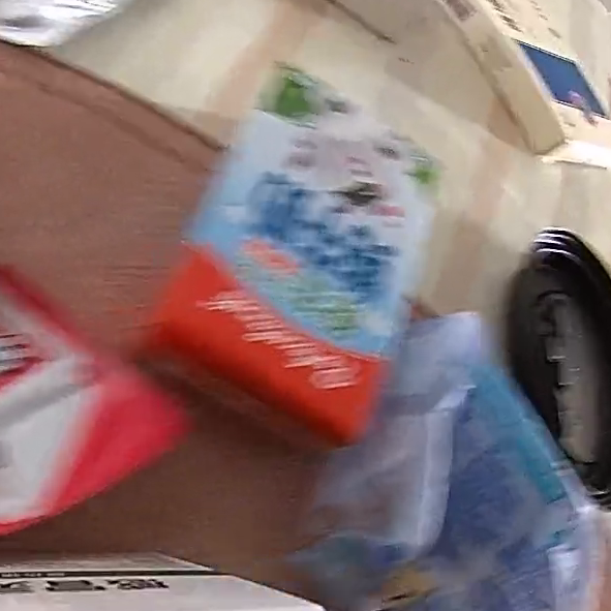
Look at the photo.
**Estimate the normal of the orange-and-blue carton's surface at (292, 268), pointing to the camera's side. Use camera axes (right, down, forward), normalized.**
(0.46, -0.33, -0.82)

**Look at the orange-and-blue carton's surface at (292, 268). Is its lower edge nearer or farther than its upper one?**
Nearer

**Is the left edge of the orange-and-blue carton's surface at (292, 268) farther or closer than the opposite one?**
Closer

